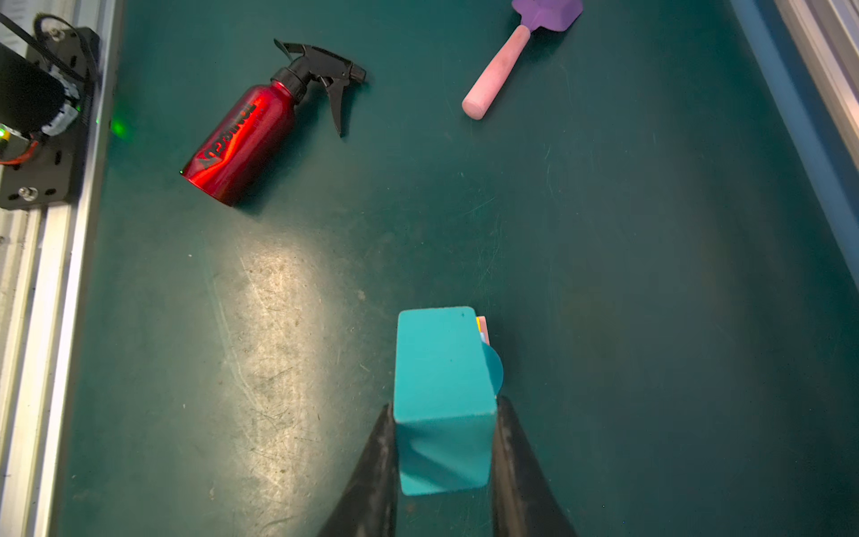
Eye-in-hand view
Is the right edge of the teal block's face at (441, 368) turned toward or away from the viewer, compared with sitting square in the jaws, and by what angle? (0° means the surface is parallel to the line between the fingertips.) 6° toward
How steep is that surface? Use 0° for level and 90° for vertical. 50°
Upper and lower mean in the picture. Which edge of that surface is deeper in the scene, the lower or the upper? Upper
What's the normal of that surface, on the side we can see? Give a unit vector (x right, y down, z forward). x=-0.11, y=-0.86, z=-0.50
